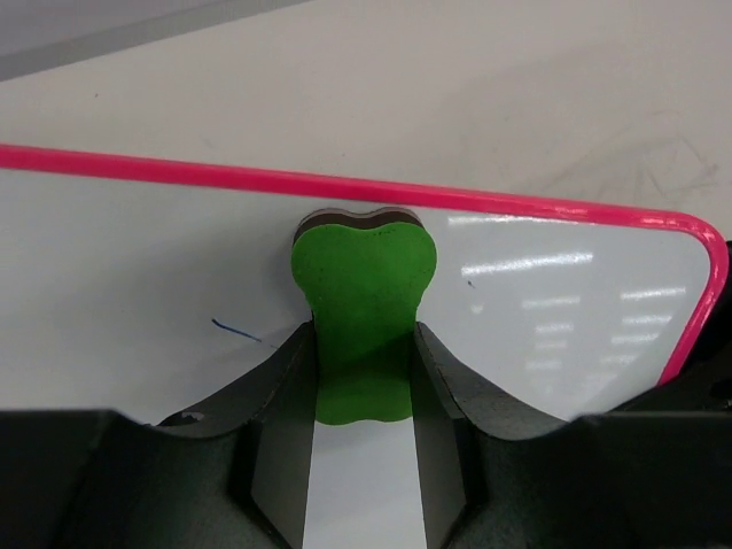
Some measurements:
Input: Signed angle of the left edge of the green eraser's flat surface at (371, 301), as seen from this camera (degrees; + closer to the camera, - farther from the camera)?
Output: 6
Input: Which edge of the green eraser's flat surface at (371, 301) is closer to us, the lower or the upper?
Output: Upper.
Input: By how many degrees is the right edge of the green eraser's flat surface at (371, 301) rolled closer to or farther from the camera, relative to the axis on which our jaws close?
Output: 5° farther.
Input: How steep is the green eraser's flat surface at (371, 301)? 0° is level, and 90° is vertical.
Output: 34°.
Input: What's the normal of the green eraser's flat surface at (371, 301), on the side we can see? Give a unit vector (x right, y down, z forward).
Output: x=0.08, y=0.39, z=-0.92
